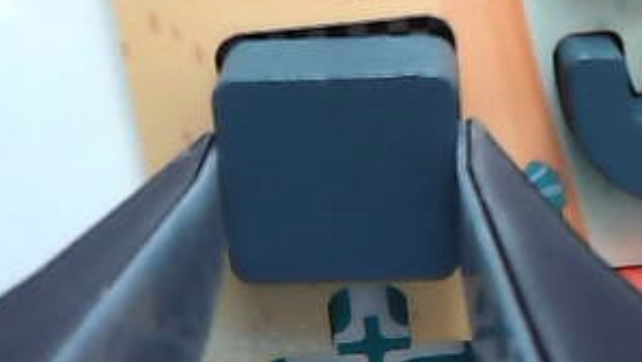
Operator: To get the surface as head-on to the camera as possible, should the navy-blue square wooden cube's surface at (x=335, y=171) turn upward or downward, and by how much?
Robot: turn it 28 deg up
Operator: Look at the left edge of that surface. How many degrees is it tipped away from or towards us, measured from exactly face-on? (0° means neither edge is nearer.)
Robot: 6 deg away
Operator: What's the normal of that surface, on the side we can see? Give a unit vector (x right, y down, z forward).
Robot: x=-0.11, y=0.48, z=-0.87
